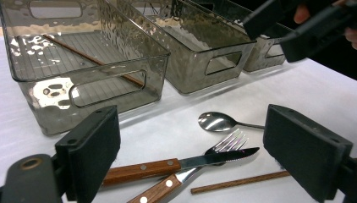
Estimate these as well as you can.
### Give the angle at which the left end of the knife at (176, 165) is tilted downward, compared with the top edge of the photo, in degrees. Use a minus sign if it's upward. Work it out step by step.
Ends: left (102, 178); right (246, 152)
Result: 10

